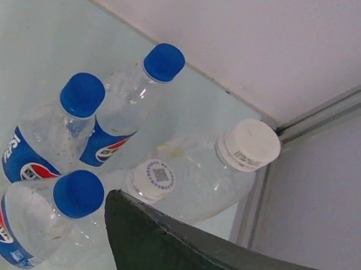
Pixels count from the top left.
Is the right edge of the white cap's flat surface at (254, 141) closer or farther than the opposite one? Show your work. Normal (right, down, forward): [0.44, -0.33, -0.83]
Result: Farther
